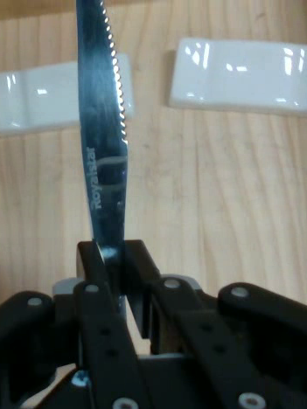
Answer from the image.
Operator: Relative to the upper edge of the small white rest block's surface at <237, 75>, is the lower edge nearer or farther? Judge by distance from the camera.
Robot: nearer
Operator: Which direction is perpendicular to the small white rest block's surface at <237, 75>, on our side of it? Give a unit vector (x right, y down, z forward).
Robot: x=0.03, y=-0.07, z=-1.00
